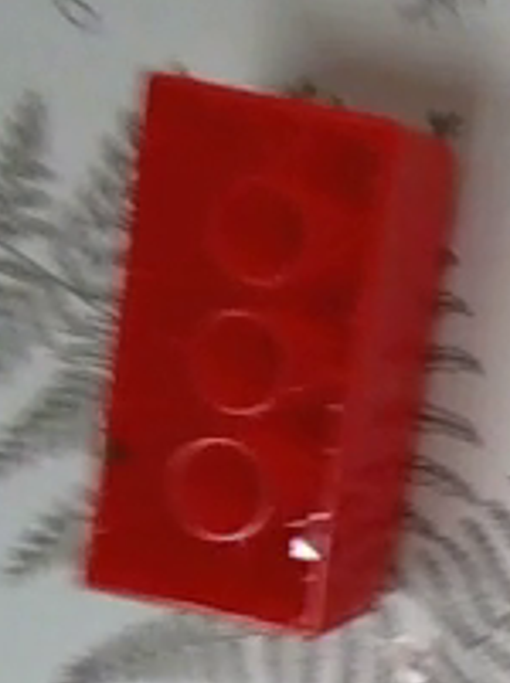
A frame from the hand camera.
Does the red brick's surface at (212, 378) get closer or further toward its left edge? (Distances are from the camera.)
further

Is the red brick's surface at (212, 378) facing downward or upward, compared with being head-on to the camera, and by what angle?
2° down

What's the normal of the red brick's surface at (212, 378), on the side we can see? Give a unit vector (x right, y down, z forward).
x=-0.45, y=0.00, z=-0.89

